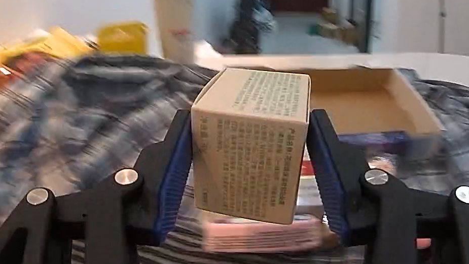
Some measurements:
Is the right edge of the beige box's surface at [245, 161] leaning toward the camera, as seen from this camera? yes
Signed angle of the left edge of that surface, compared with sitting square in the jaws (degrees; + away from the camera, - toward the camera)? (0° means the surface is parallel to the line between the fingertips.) 10
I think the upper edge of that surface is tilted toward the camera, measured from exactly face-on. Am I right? yes
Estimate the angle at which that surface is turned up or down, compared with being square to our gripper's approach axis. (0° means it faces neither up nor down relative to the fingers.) 8 degrees up
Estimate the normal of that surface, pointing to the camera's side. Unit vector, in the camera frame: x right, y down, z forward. (-0.20, 0.41, -0.89)
